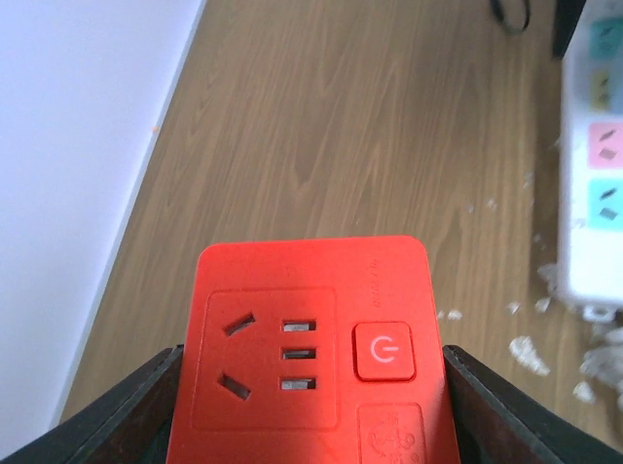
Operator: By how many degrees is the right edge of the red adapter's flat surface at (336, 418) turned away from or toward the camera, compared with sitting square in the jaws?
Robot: 3 degrees toward
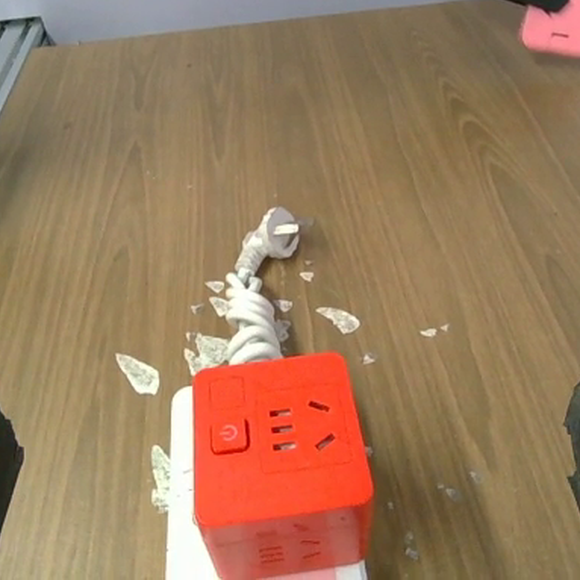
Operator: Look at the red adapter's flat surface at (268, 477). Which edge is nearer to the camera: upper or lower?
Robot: lower
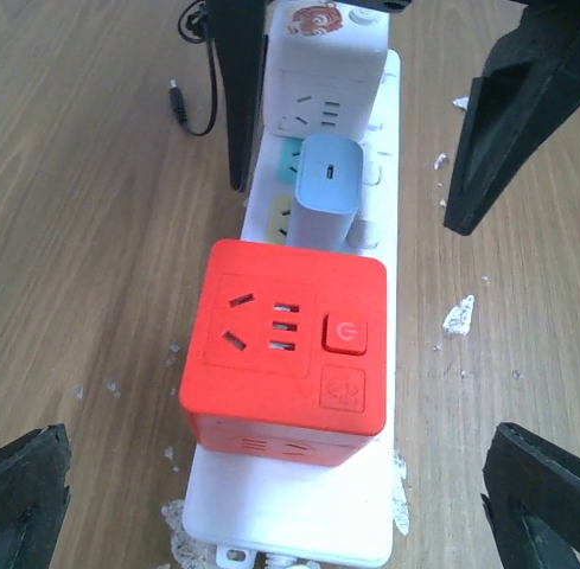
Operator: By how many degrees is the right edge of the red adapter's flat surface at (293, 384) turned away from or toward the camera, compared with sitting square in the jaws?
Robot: 4 degrees away
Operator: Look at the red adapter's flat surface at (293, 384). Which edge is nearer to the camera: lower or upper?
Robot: lower
